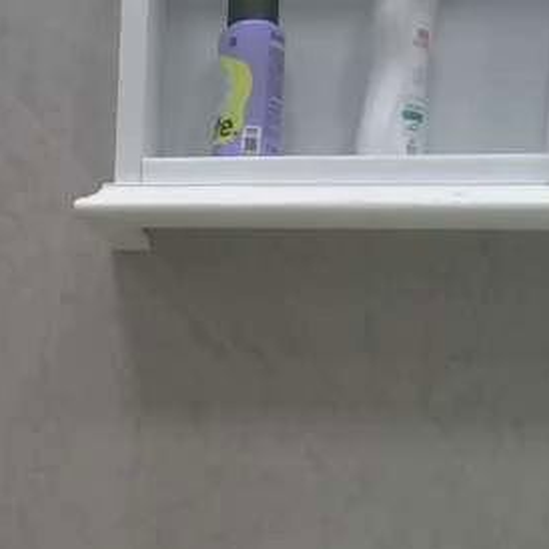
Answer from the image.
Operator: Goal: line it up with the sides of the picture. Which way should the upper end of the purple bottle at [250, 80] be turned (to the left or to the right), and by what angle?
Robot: turn it left by 3 degrees
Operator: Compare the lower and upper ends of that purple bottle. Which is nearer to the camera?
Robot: lower
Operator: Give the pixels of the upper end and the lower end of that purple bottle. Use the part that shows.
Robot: [254, 0] and [247, 155]
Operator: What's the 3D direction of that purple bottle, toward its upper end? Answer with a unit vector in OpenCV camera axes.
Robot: x=0.02, y=-0.98, z=0.19
